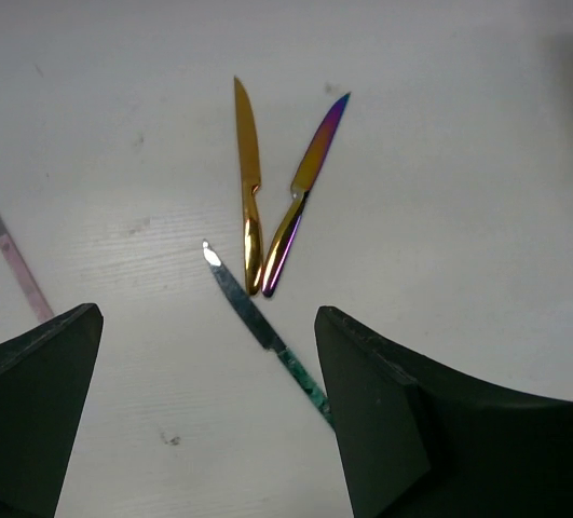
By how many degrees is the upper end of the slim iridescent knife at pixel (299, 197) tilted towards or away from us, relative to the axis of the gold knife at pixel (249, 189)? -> away by 2 deg
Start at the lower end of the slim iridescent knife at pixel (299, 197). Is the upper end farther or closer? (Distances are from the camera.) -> farther
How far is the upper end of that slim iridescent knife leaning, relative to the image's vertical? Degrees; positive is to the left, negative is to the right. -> -22
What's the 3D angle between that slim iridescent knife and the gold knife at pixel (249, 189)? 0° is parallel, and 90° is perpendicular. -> 24 deg
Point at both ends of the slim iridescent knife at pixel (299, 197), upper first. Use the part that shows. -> (341, 90) and (261, 294)
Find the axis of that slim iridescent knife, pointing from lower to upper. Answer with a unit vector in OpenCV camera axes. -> (0.35, -0.90, 0.26)
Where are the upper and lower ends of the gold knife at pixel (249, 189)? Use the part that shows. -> (243, 76) and (255, 295)
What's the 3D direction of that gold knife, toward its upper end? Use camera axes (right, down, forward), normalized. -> (-0.07, -0.97, 0.23)
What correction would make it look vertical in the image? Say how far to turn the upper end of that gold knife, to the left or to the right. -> turn it right by 3 deg
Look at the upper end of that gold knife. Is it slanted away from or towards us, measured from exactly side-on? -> away
